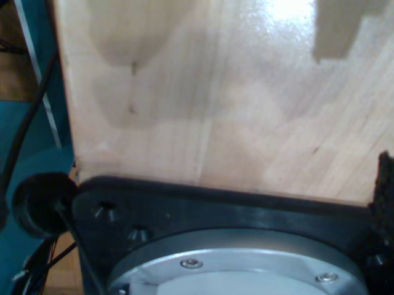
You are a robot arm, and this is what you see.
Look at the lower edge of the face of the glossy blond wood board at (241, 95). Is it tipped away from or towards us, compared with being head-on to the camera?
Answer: away
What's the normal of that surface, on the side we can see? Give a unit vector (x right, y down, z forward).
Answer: [-0.03, 0.68, -0.73]
